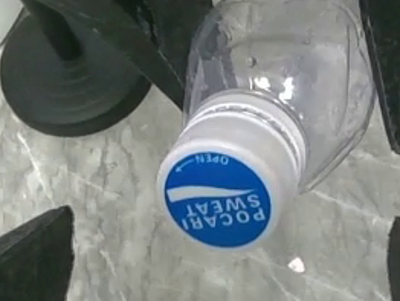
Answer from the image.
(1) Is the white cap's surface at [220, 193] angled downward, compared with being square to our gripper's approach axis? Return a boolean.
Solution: false
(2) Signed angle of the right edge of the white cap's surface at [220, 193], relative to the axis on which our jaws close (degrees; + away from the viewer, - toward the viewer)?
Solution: -14
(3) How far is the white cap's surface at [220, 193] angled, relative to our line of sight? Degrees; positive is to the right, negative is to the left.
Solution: -20
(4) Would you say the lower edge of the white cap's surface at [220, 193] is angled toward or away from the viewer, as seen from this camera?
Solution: away from the viewer
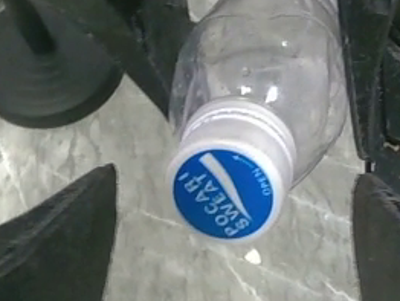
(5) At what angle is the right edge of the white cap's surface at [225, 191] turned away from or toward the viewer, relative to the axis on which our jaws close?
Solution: 7° toward the viewer
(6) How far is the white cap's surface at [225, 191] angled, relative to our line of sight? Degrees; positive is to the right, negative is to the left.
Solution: -12
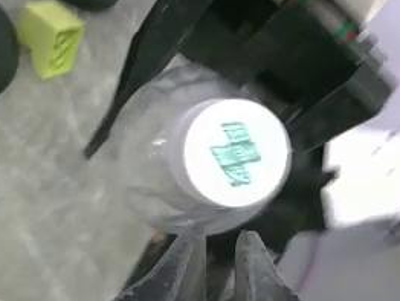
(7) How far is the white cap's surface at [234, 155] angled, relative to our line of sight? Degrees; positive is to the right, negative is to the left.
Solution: 17
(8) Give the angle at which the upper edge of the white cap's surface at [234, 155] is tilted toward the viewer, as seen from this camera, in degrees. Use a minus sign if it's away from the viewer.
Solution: -1
